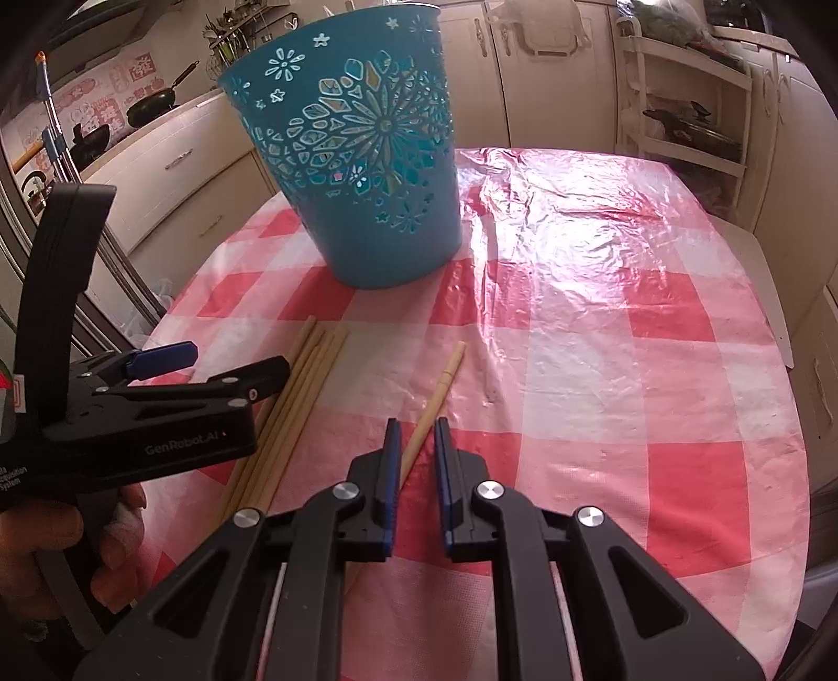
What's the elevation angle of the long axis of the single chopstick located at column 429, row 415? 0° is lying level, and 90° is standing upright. 1°.
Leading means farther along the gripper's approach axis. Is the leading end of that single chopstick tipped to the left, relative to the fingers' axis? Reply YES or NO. NO
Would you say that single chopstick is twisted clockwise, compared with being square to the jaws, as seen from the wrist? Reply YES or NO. YES
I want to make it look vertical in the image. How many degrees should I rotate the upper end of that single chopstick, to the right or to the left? Turn it left by 26°.
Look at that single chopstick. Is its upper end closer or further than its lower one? Further.
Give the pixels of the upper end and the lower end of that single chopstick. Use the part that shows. column 464, row 342 and column 394, row 486
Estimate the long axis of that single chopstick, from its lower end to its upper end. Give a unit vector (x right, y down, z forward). x=0.42, y=-0.73, z=0.54
